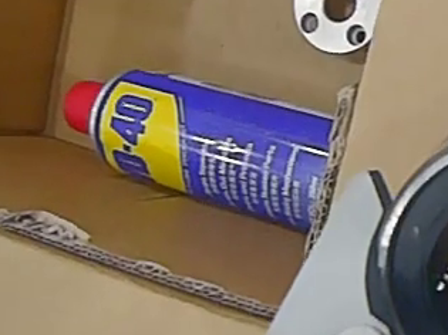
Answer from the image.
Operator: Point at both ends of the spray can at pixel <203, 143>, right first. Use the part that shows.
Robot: <326, 183> and <65, 97>
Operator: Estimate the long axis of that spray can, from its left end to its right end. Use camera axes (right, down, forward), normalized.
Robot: (0.77, 0.28, -0.57)
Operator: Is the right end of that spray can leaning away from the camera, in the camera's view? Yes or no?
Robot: no
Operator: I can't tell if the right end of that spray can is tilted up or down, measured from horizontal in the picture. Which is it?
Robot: down
